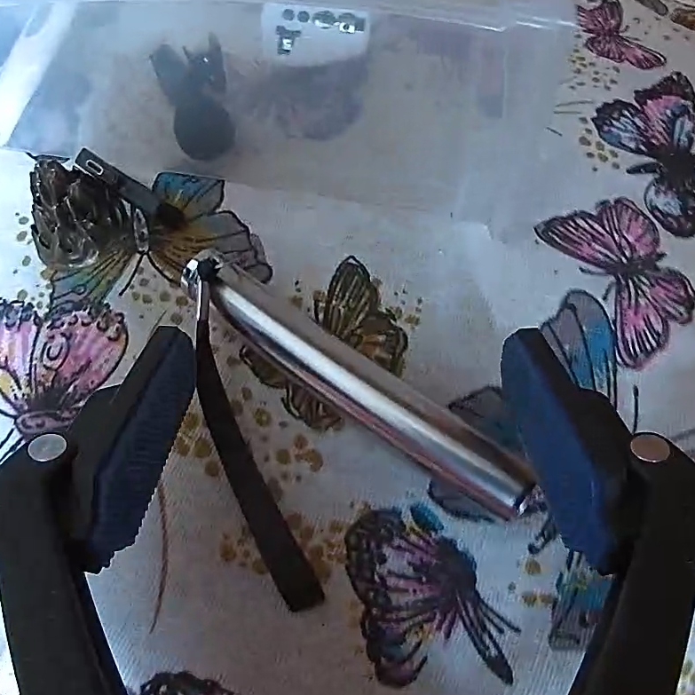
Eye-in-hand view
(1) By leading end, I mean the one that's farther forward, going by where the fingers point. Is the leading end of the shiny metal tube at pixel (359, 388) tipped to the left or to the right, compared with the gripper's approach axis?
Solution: To the left.
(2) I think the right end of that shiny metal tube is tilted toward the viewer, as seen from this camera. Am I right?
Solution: Yes.
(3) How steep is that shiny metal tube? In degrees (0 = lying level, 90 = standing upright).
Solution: 0°.
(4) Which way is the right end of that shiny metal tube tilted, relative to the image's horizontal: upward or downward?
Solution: Downward.
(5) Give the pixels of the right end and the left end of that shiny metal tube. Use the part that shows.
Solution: (534, 502) and (191, 262)
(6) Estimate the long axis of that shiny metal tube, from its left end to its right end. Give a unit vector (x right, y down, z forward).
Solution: x=0.78, y=0.55, z=-0.28
